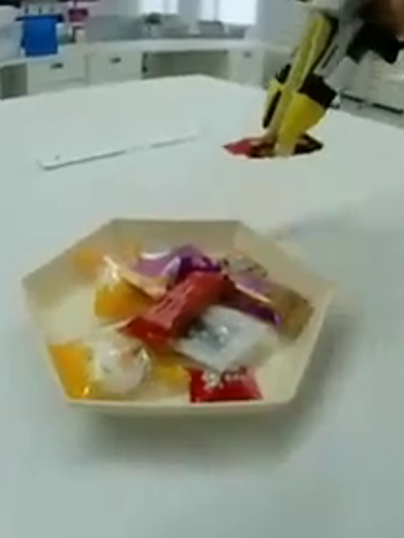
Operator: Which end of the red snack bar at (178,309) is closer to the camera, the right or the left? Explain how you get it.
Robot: Ends: right (223,273); left (133,343)
Axis, left to right (right, down, forward): (0.58, -0.43, 0.69)
Result: left
